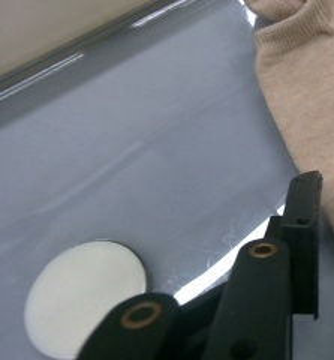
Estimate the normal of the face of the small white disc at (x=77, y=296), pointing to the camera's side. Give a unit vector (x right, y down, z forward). (-0.33, -0.38, -0.86)
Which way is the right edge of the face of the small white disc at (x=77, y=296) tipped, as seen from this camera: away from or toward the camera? Toward.
